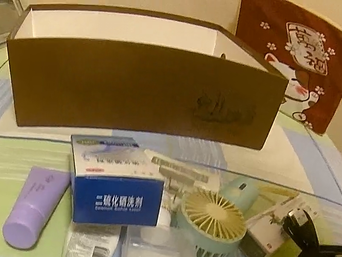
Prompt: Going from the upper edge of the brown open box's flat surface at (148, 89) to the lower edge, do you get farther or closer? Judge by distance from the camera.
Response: Farther

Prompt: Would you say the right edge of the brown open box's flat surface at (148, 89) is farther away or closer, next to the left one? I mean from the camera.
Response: Farther away

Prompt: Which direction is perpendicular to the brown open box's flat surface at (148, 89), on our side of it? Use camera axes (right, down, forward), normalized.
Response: (0.21, 0.56, -0.81)

